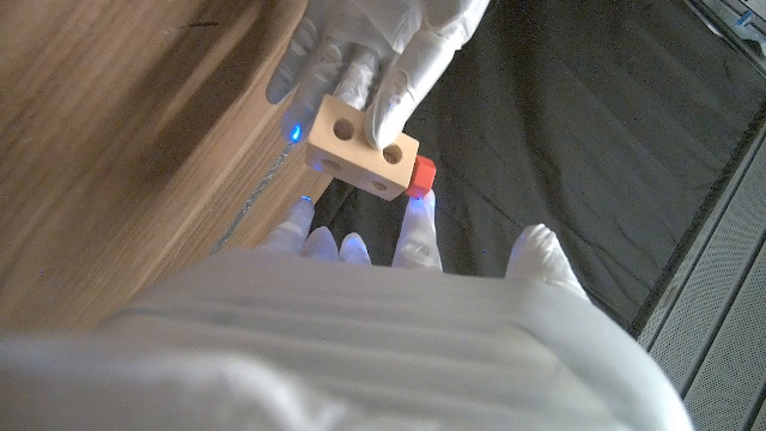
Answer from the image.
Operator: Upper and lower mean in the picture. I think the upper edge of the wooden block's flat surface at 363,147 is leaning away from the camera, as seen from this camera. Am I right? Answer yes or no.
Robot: Yes.
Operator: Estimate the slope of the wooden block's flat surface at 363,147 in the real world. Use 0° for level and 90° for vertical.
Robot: 82 degrees.
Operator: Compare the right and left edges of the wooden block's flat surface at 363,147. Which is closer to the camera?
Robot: Left.
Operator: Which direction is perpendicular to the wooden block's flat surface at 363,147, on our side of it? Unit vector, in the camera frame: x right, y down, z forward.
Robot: x=0.27, y=-0.20, z=-0.94
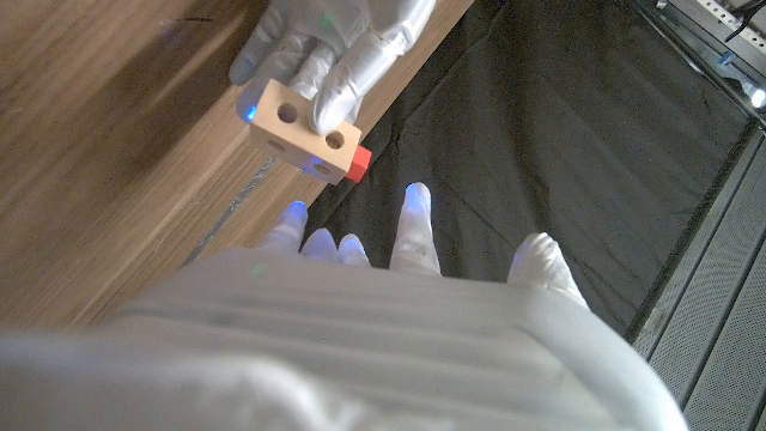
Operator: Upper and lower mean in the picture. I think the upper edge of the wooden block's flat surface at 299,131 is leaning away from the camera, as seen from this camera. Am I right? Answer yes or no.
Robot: Yes.
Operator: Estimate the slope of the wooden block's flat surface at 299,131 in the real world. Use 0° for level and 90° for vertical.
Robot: 74 degrees.
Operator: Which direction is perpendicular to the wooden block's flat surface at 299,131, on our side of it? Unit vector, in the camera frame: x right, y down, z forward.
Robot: x=0.36, y=-0.11, z=-0.93
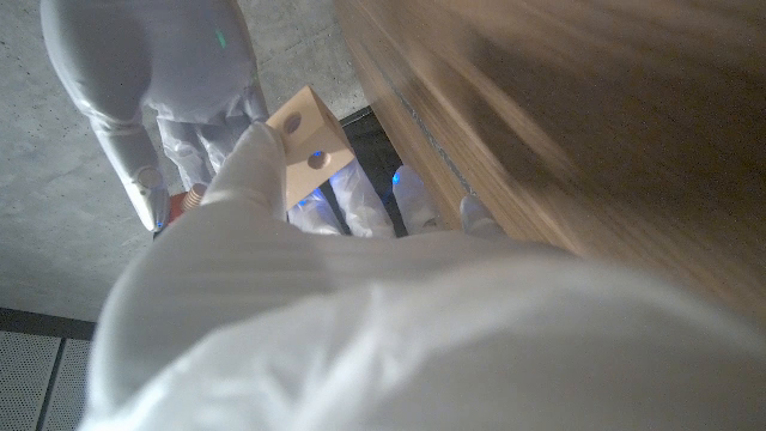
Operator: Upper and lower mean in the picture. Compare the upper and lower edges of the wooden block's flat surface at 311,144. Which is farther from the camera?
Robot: Lower.
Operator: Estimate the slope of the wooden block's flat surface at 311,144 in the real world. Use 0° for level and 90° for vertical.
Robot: 90 degrees.
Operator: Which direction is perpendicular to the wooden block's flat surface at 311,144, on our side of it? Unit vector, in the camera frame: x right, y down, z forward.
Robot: x=0.31, y=0.63, z=-0.71
